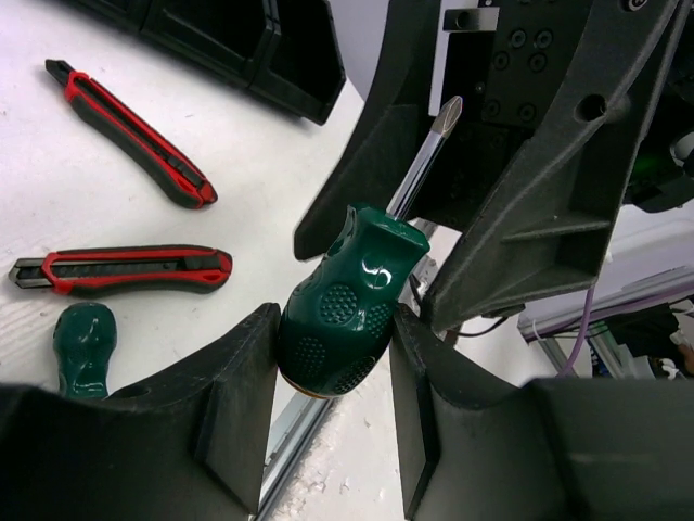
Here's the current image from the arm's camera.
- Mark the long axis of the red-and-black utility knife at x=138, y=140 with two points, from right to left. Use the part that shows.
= x=210, y=206 and x=47, y=59
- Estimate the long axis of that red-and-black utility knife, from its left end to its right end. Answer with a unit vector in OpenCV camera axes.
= (0.66, 0.65, 0.36)
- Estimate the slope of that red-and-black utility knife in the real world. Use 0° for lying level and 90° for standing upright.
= 0 degrees
